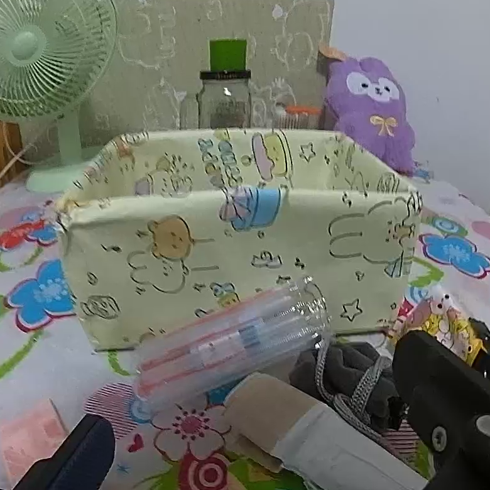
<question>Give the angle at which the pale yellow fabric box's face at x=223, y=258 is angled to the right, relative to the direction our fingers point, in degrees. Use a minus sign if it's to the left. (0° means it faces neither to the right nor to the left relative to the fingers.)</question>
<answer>11</answer>
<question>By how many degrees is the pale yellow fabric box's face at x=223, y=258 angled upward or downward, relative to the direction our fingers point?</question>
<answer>Down by 24°.</answer>
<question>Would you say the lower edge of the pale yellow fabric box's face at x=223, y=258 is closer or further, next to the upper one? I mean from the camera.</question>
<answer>Further.</answer>
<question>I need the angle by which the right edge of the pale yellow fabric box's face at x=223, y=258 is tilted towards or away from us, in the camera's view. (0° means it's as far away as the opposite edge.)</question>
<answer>Away by 5°.</answer>
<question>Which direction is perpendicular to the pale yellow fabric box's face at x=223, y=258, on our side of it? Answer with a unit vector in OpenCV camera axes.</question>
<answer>[0.12, 0.50, -0.86]</answer>
